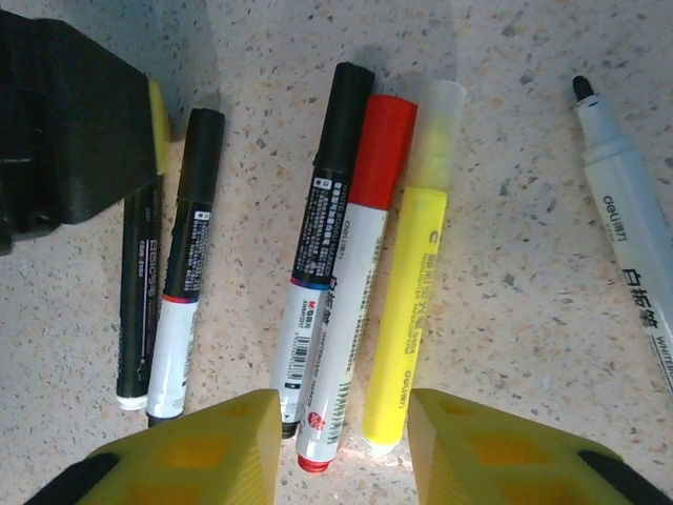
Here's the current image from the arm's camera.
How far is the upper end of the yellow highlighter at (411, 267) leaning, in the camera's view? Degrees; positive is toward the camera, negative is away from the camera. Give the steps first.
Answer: Ends: upper (444, 80); lower (377, 453)
Axis, lower to upper (right, down, forward): [0.15, -0.98, -0.11]
Result: 8
